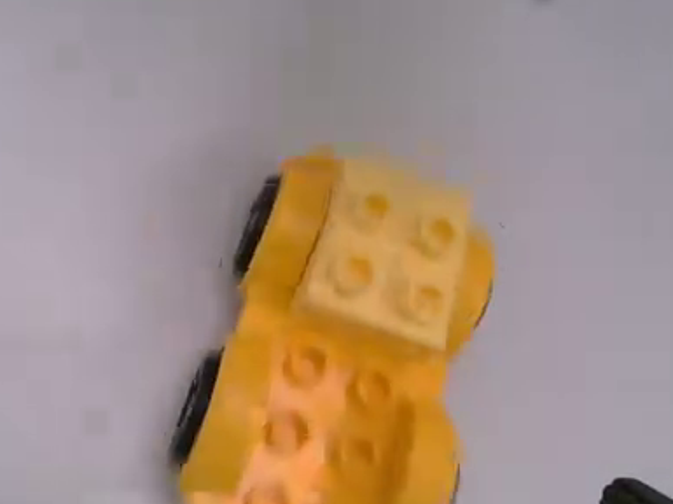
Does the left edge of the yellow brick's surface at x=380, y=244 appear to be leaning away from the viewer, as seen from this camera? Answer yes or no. no
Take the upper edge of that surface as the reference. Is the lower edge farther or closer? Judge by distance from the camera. closer
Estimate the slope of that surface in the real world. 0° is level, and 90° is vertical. 1 degree
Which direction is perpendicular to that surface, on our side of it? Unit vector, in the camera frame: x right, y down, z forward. x=0.32, y=-0.35, z=-0.88
